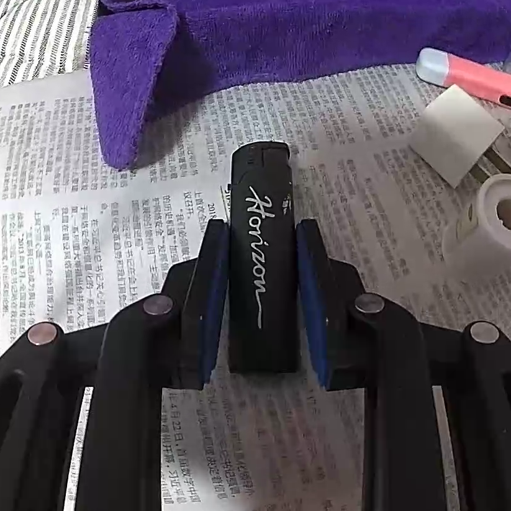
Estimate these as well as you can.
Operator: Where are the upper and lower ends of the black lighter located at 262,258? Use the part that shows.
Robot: 257,141 and 266,374
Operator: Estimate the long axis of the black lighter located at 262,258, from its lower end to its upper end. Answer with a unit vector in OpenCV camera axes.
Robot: x=-0.03, y=-0.98, z=0.22
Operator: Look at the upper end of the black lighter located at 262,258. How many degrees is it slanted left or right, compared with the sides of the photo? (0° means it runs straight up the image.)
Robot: 2° left
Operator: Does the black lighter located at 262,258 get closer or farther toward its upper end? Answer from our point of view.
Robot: Farther
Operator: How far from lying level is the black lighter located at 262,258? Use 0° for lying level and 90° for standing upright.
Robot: 7°
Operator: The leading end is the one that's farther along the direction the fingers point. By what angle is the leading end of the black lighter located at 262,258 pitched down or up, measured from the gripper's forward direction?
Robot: 44° up
